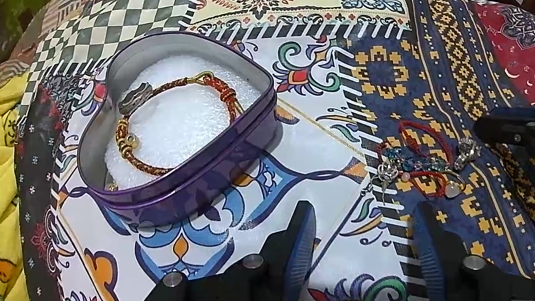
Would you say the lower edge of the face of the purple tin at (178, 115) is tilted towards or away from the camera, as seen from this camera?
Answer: Towards.
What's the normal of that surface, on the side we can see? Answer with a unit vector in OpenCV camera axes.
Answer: [0.00, -0.49, -0.87]
